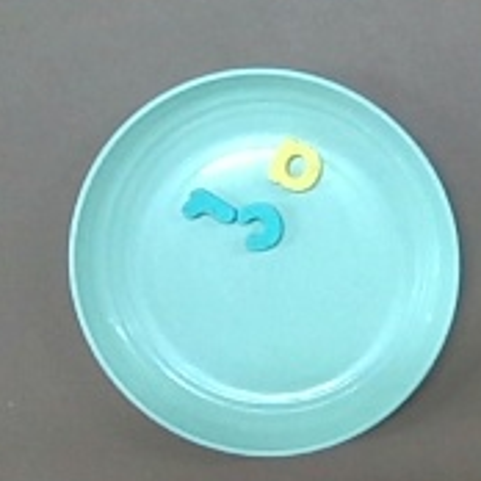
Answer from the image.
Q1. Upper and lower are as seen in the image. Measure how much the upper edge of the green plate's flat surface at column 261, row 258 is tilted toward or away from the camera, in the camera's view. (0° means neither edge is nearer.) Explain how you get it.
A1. Normal (right, down, forward): [-0.14, 0.11, -0.98]
Result: 7° toward the camera

